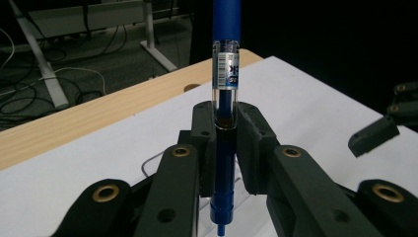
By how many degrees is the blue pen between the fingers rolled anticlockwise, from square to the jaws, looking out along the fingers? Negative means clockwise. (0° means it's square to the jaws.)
0
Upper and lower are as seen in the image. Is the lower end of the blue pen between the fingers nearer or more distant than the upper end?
More distant.
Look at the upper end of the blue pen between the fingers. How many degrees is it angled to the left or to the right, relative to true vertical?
15° to the left.
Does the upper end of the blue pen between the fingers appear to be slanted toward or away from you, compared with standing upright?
Away from me.
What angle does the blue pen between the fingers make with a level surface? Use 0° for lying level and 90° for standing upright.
58°.
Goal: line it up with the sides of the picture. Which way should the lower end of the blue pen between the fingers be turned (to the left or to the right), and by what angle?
Turn it 1° to the right.
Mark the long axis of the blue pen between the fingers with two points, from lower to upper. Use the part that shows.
(223, 235) and (227, 0)
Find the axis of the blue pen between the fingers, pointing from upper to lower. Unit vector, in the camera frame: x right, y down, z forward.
x=0.00, y=0.97, z=0.25
